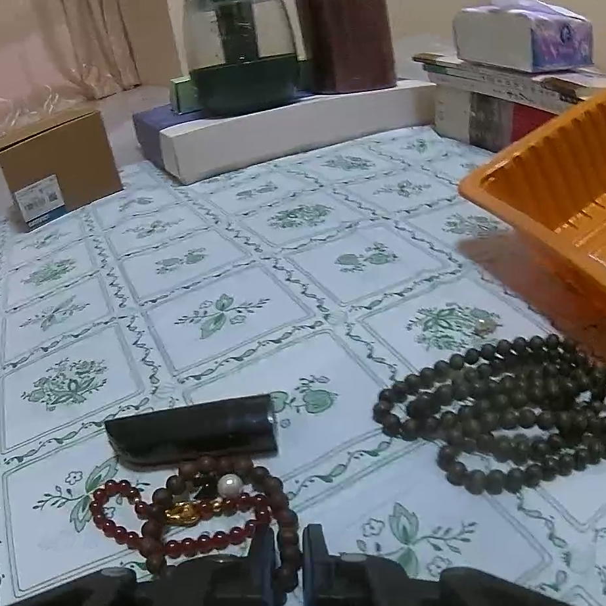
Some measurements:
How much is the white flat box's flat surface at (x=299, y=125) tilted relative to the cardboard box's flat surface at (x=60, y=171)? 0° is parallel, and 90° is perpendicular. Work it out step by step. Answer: Normal (right, down, forward): (0.41, 0.30, -0.86)
Other normal: (0.56, 0.34, -0.76)
Result: 11 degrees.
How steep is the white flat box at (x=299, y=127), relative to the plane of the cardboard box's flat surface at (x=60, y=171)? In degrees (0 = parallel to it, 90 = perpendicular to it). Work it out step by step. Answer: Ends: right (x=438, y=103); left (x=163, y=165)
Axis, left to right (right, down, forward): (0.89, -0.34, 0.30)
Other normal: (0.56, 0.34, -0.76)
Result: 9 degrees.
